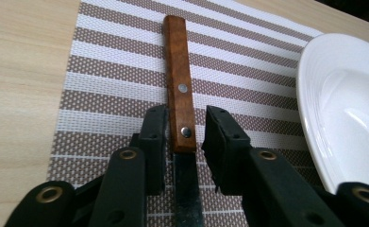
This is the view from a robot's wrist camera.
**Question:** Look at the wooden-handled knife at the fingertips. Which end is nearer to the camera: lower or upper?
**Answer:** The lower end.

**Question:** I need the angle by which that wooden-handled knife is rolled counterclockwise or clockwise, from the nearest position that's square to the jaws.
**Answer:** 3° counterclockwise.

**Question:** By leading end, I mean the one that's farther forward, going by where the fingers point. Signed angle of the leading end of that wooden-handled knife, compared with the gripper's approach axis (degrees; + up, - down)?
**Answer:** 50

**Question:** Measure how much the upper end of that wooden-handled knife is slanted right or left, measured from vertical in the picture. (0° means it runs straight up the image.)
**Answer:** 4° left.

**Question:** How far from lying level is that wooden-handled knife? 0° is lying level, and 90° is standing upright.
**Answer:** 3°.

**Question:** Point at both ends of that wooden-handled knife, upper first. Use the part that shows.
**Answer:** (x=173, y=15) and (x=189, y=226)

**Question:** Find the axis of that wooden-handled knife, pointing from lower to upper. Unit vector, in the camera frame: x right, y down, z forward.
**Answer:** [-0.07, -0.92, 0.37]

